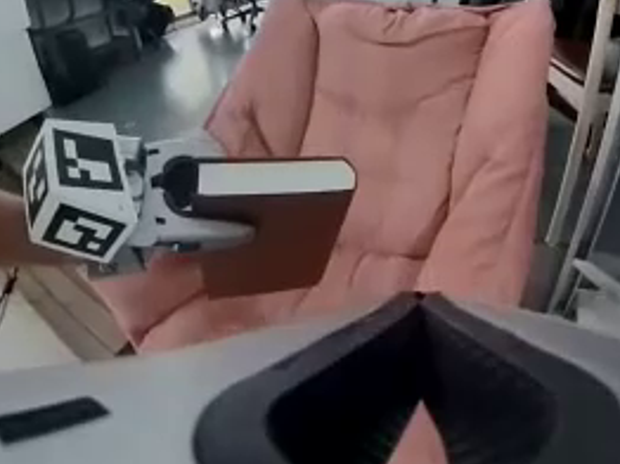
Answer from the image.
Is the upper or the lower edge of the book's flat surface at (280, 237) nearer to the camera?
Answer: upper
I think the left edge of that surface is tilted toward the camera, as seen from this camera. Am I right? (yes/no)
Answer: yes
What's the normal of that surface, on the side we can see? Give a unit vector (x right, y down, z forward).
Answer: [0.19, 0.83, -0.52]
